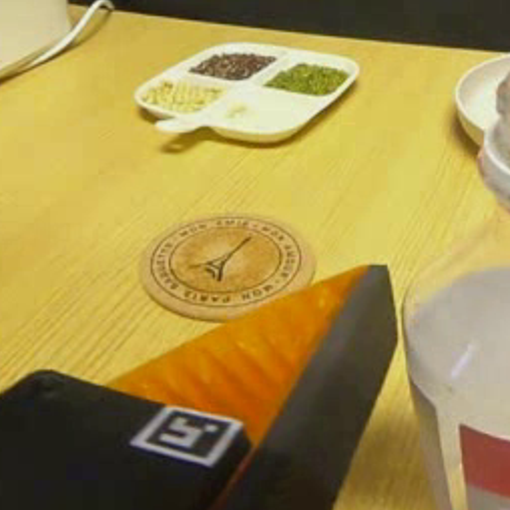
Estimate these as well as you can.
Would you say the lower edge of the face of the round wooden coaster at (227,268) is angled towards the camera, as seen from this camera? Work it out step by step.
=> Normal (right, down, forward): (-0.21, -0.74, -0.64)
Result: yes
